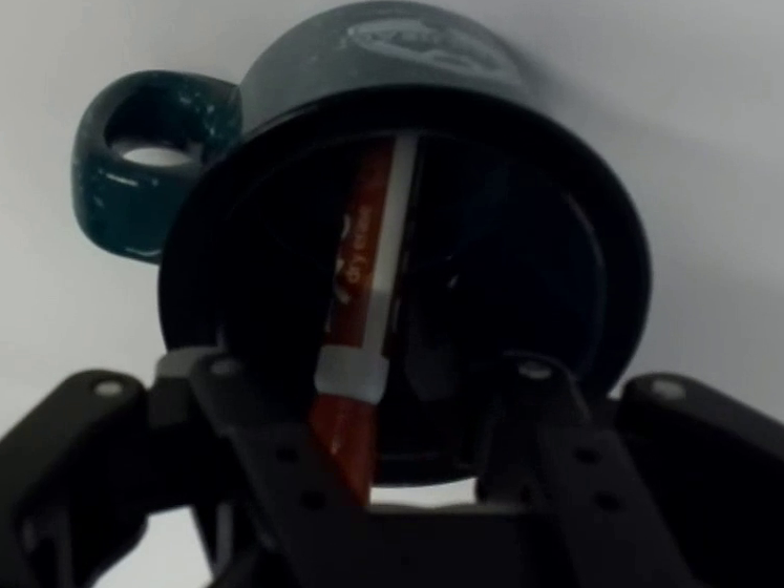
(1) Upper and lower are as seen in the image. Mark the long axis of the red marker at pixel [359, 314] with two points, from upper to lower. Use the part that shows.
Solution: [388, 135] and [331, 497]
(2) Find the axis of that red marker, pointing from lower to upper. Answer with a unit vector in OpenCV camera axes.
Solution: [0.15, -0.97, 0.21]
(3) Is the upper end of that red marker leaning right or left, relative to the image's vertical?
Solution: Right.
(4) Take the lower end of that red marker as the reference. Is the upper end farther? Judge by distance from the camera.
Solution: Yep.
